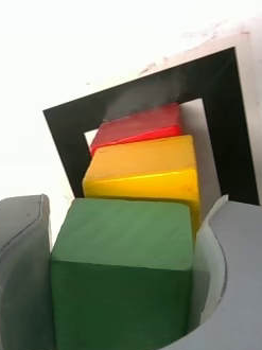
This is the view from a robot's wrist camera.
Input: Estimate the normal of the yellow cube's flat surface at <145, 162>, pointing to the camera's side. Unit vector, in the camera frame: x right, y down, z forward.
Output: [-0.16, -0.91, -0.38]
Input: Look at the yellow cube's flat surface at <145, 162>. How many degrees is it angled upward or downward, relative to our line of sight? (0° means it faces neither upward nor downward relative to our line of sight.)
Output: 68 deg up
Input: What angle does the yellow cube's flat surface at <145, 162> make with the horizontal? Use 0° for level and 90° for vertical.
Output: 89 deg
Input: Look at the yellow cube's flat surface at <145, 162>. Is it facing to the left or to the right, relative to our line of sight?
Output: Left
